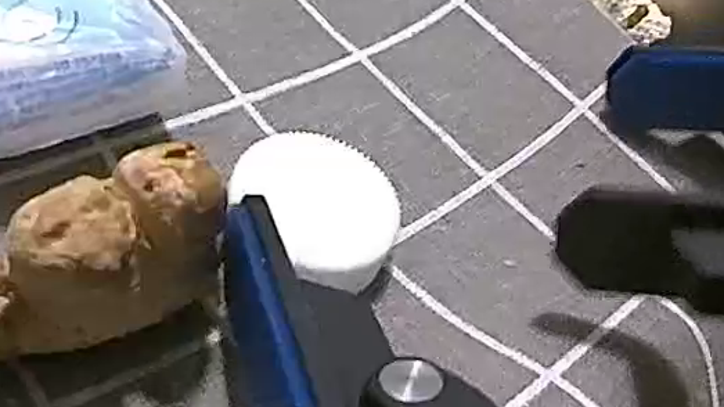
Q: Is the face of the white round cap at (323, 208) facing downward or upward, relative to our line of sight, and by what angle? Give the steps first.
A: Normal (right, down, forward): [0.24, -0.61, -0.76]
Result: upward by 38°
